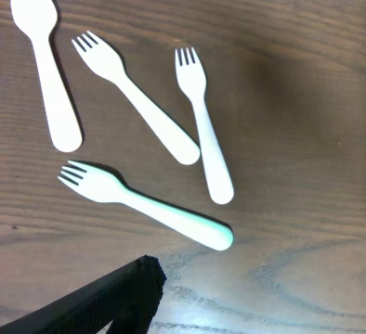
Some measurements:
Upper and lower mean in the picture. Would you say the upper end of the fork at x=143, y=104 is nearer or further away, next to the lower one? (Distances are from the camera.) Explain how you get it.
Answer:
Ends: upper x=79, y=35; lower x=195, y=161
Axis, lower to upper (right, down, forward): [-0.64, -0.74, 0.20]
Result: further away
